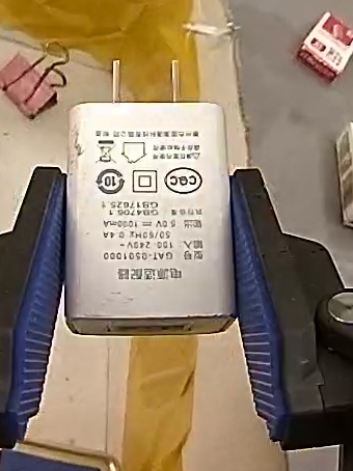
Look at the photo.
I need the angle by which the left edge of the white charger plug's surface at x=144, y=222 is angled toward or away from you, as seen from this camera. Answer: Toward me by 1 degree.
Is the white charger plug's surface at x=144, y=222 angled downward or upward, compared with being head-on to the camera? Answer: Upward.
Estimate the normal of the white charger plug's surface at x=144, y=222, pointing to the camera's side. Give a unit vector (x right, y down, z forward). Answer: x=0.06, y=-0.25, z=-0.97
